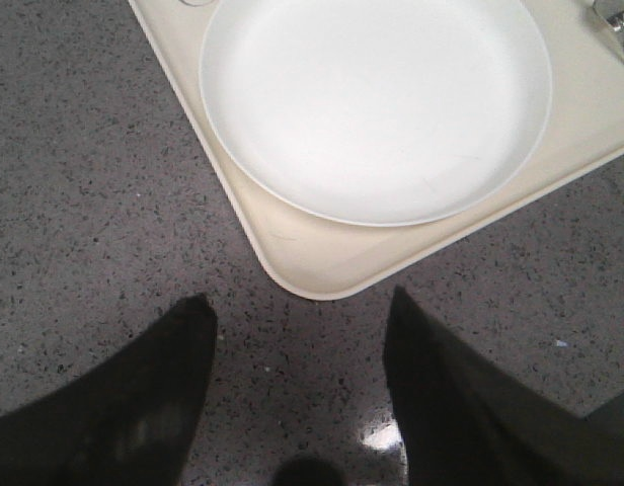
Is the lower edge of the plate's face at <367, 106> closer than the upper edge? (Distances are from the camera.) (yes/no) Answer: yes
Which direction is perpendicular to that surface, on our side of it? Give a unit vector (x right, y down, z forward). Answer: x=0.01, y=-0.32, z=-0.95
